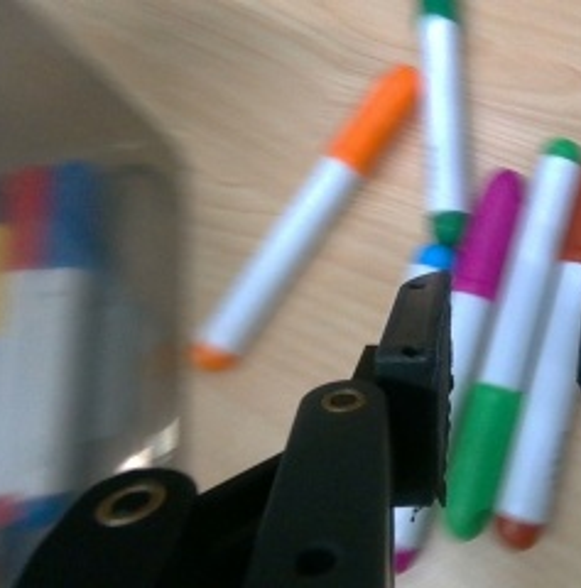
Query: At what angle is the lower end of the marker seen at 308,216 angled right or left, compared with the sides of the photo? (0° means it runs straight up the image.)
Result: Left by 35 degrees
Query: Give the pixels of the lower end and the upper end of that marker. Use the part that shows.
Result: 203,369 and 411,68
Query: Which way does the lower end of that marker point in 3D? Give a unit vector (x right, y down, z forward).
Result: (-0.54, 0.84, 0.08)
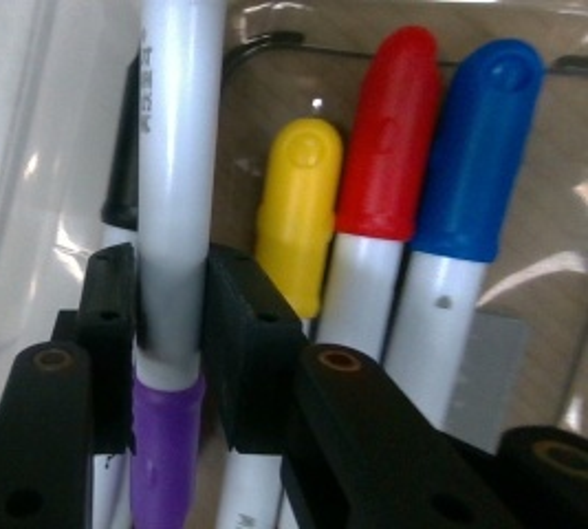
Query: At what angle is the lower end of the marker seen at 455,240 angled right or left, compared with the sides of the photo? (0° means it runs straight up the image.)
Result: Left by 15 degrees
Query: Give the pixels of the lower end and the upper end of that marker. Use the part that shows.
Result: 407,416 and 509,40
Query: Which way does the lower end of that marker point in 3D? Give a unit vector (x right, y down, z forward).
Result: (-0.20, 0.98, 0.10)
